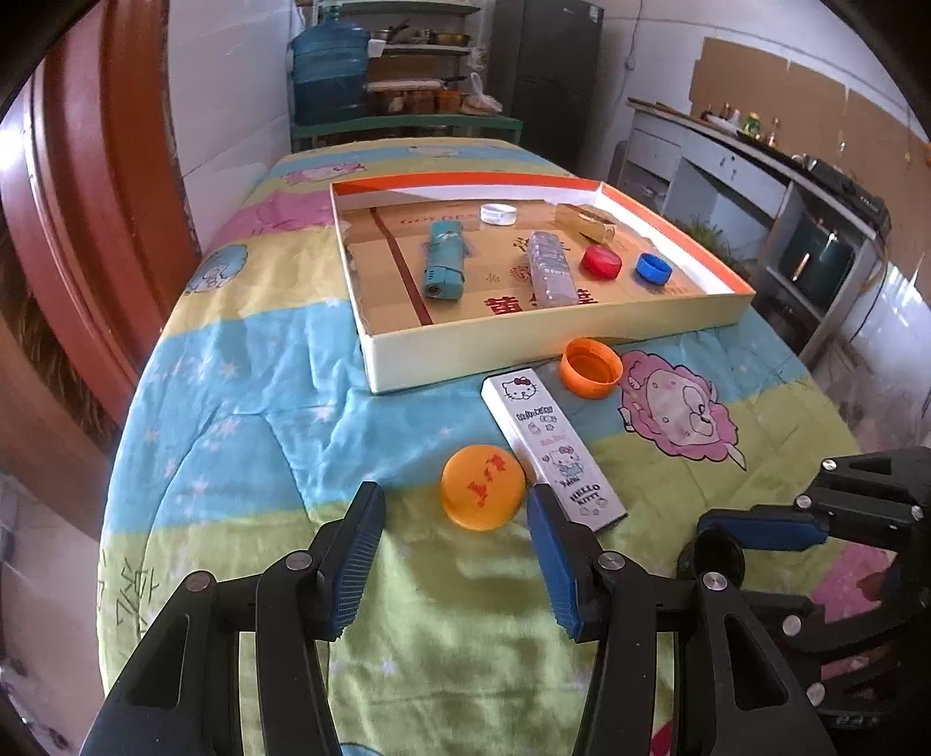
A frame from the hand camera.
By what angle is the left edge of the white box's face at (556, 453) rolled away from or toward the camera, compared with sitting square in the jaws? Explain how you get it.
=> Normal (right, down, forward): (0.09, -0.67, -0.74)
Line between the fingertips: (1.00, 0.01, 0.03)
Result: toward the camera by 4°
